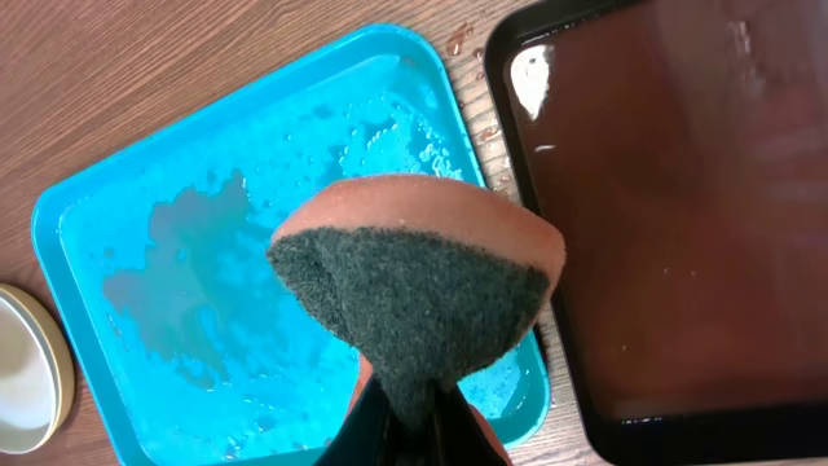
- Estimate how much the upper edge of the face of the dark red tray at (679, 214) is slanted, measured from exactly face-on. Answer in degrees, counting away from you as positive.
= -6
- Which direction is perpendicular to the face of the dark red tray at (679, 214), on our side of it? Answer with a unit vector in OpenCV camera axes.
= x=-0.27, y=0.14, z=-0.95
